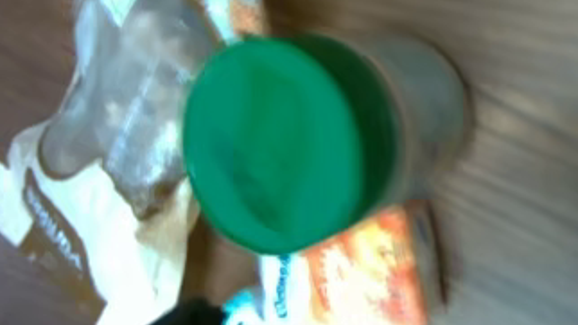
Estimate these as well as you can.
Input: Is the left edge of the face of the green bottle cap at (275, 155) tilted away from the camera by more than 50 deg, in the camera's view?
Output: No.
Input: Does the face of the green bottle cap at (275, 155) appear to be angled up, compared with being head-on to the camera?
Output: No.
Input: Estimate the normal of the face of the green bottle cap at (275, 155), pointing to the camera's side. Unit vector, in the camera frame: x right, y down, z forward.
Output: [-0.60, 0.20, -0.78]
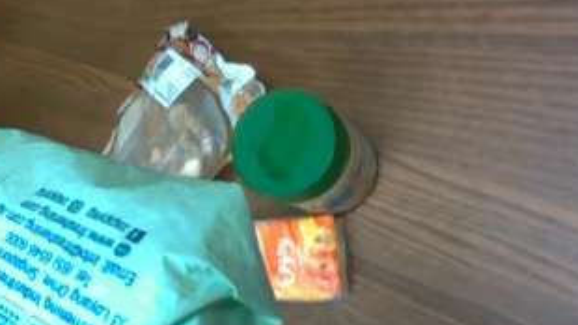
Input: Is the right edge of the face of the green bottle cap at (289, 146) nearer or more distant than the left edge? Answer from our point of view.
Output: Nearer.
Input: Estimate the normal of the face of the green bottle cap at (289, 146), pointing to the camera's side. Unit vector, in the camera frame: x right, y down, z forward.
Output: [-0.36, -0.18, -0.91]
